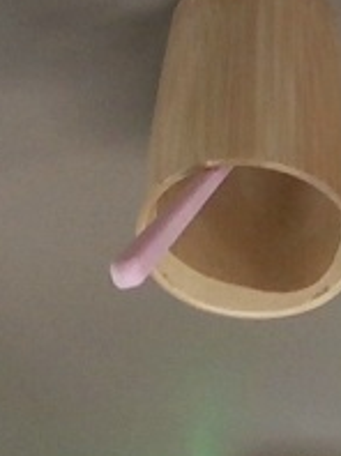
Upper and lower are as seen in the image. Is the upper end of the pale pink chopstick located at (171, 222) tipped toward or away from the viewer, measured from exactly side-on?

Away.

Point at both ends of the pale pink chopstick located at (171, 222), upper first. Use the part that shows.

(225, 163) and (115, 284)

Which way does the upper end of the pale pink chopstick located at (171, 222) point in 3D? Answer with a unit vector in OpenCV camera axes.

(0.49, -0.53, 0.69)

